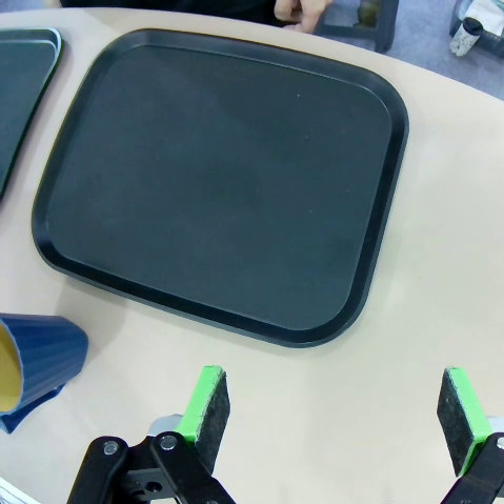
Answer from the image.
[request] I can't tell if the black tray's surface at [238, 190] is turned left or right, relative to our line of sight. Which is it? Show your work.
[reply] Normal (right, down, forward): [-0.13, -0.08, -0.99]
Result: left
